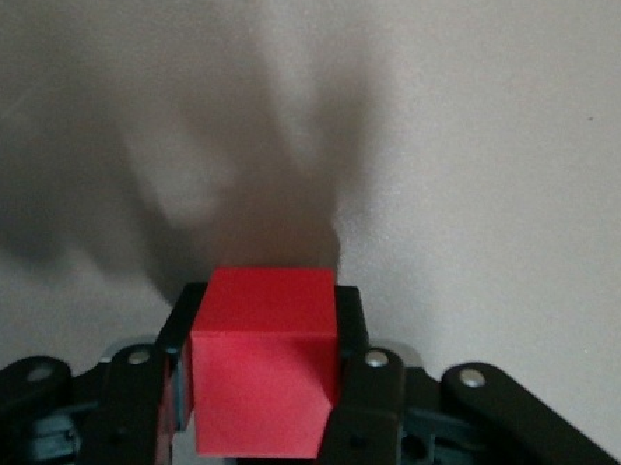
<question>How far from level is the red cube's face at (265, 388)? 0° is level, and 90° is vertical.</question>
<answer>10°</answer>
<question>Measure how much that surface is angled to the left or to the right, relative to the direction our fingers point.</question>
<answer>0°</answer>
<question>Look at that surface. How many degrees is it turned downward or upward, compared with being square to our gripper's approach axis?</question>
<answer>Down by 6°</answer>
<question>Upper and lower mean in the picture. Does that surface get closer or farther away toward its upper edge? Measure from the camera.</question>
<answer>Closer</answer>
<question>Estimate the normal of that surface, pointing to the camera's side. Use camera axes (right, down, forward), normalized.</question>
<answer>(0.01, 0.36, -0.93)</answer>
